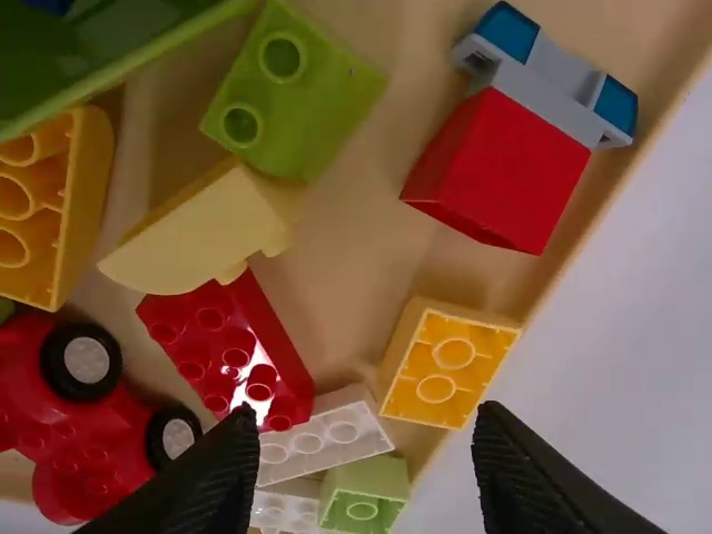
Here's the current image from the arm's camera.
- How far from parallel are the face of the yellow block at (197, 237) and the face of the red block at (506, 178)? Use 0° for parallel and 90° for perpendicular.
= 22 deg
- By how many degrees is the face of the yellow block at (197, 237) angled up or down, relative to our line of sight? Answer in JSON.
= {"direction": "down", "degrees": 31}
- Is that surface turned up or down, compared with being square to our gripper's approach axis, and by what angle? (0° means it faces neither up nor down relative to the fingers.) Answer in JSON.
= {"direction": "down", "degrees": 7}
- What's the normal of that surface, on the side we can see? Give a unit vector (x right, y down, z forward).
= [-0.01, 0.54, -0.84]
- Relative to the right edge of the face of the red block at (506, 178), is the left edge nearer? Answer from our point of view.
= yep
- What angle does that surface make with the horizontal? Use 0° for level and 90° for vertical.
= 20 deg
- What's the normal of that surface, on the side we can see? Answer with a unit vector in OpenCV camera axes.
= [0.14, 0.20, -0.97]
